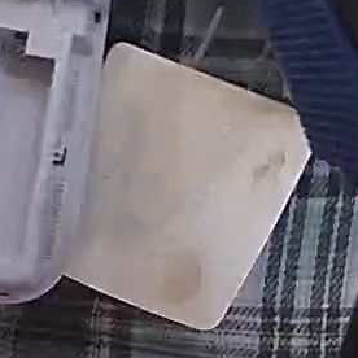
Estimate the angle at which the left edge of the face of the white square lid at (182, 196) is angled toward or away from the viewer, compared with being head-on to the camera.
2° toward
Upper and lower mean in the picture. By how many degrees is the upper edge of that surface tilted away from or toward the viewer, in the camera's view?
4° toward
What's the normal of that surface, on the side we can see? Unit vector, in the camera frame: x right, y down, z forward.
x=0.03, y=0.04, z=-1.00
